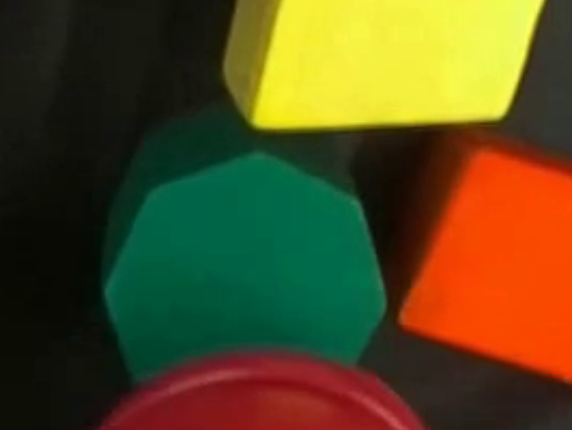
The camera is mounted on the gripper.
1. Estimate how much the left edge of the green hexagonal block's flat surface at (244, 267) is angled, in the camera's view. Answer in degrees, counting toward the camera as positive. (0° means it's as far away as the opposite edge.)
4
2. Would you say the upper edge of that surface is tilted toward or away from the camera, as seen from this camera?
toward
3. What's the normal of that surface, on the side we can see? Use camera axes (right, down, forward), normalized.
(0.09, 0.27, -0.96)
